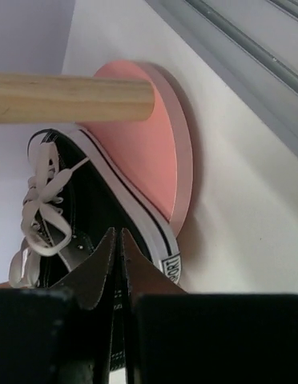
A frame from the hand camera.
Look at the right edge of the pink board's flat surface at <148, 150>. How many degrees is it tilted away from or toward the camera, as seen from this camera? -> Toward the camera by 53 degrees.
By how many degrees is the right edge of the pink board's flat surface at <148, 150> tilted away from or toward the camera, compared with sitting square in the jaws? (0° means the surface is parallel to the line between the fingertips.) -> Toward the camera by 57 degrees.
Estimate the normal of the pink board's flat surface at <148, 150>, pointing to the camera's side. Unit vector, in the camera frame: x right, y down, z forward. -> (-0.79, 0.15, -0.59)
